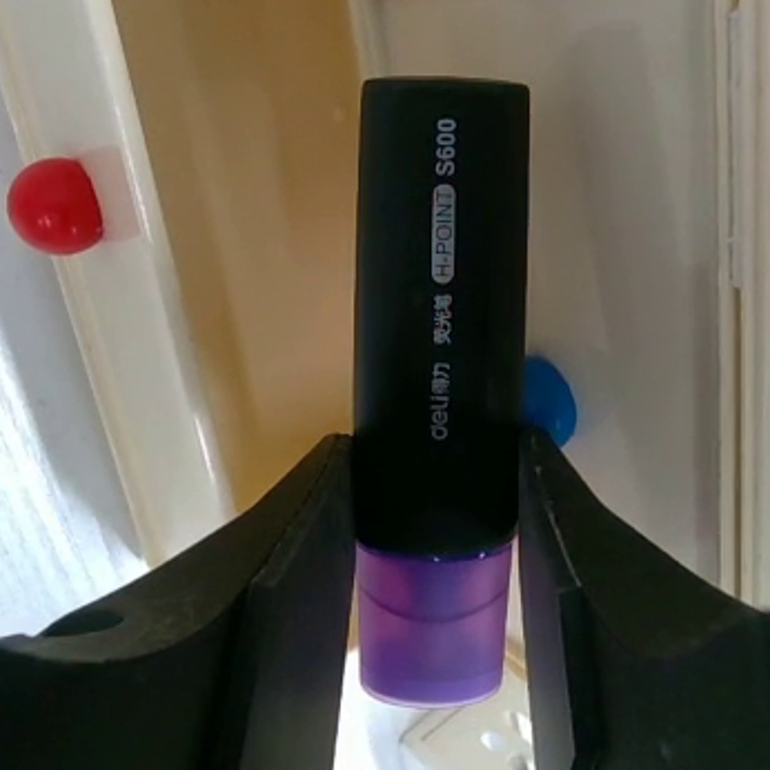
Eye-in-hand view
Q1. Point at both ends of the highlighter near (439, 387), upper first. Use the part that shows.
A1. (439, 79) and (440, 706)

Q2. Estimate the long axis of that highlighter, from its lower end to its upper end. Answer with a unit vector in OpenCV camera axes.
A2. [-0.02, -0.97, -0.25]

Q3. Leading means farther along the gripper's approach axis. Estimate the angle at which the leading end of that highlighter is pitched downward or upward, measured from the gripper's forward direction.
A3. 52° upward.

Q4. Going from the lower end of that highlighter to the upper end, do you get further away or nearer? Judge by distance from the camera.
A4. Nearer.

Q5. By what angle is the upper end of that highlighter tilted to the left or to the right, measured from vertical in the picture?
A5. 0°.

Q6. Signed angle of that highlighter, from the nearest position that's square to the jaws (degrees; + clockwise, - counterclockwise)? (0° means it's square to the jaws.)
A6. 1

